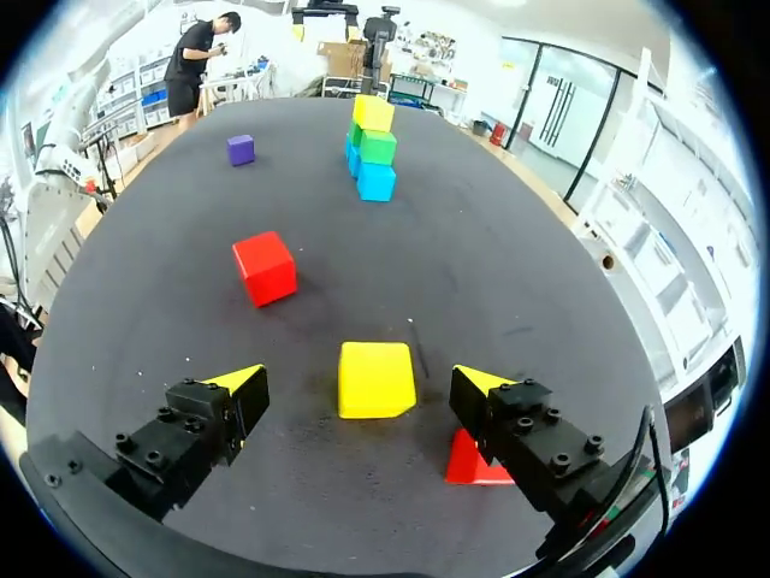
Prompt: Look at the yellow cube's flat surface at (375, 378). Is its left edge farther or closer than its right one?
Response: closer

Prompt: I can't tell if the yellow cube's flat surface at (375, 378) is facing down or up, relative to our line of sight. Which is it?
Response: up

